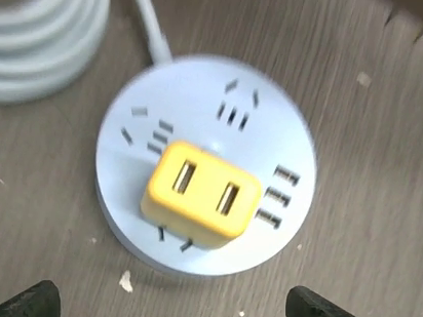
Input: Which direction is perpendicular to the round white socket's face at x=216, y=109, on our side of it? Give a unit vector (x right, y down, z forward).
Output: (0.22, -0.31, -0.93)
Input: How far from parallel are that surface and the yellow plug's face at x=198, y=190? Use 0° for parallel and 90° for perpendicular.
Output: 1°
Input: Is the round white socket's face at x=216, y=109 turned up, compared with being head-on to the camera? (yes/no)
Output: Yes
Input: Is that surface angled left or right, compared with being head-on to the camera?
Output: Right
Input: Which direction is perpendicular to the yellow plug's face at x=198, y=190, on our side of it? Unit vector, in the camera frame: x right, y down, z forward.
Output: (0.21, -0.30, -0.93)
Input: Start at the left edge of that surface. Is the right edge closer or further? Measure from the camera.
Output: Further
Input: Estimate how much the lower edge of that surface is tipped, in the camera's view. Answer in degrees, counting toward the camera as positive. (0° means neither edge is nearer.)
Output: 13
